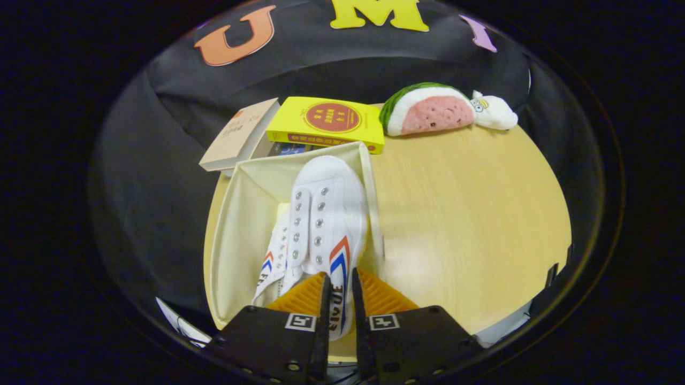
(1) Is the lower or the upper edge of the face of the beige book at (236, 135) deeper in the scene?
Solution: the upper edge
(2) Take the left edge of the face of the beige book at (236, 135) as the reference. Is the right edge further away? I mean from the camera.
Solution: no
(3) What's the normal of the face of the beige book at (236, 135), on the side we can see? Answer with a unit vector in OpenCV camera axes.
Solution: (-0.15, -0.46, -0.88)
